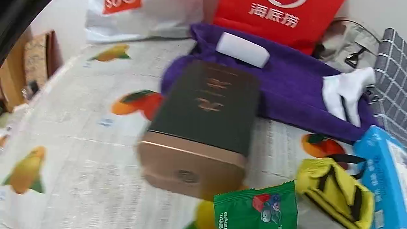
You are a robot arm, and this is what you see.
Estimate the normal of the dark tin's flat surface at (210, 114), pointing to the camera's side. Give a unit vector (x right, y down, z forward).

x=0.12, y=-0.72, z=-0.69

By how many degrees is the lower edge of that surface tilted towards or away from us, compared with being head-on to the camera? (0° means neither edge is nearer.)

towards by 46 degrees

